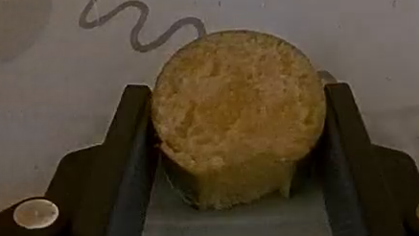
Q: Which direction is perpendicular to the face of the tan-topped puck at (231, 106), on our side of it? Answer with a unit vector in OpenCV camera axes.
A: x=-0.07, y=-0.37, z=-0.93
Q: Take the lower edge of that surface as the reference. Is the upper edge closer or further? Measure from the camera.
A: Further
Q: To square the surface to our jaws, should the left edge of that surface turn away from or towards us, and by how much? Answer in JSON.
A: {"turn": "towards", "degrees": 2}
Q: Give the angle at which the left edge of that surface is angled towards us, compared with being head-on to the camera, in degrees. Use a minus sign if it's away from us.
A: -3
